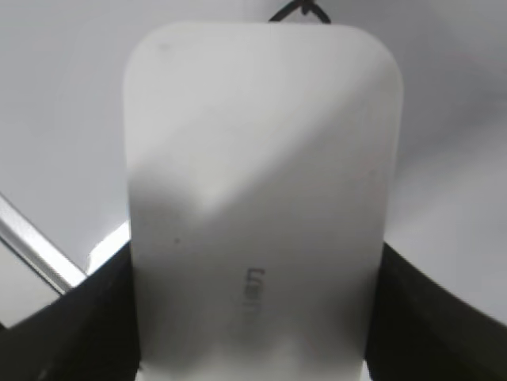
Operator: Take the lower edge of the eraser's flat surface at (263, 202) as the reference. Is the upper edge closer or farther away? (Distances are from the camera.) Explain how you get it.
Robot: Normal (right, down, forward): (0.01, 0.28, -0.96)
Result: Closer
